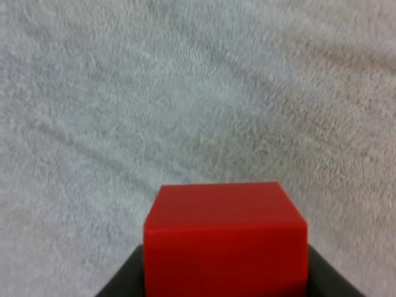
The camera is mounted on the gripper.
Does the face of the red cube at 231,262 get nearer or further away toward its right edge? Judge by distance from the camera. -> Further away
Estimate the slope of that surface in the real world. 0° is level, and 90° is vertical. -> 12°
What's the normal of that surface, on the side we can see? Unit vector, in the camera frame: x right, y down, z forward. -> x=0.07, y=-0.02, z=-1.00
